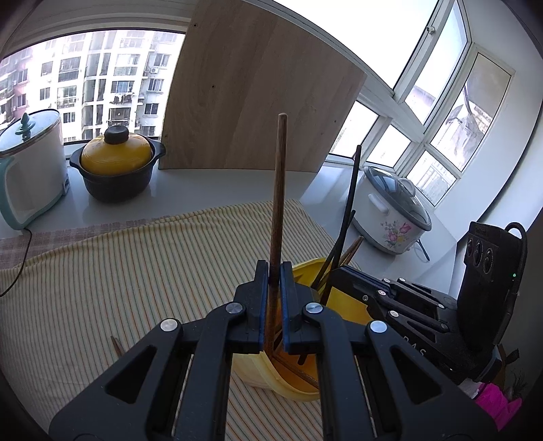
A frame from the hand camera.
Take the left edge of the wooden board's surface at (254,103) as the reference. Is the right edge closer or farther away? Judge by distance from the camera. farther away
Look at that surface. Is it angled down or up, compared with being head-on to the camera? down
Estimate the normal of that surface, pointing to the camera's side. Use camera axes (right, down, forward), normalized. x=0.50, y=0.68, z=-0.54
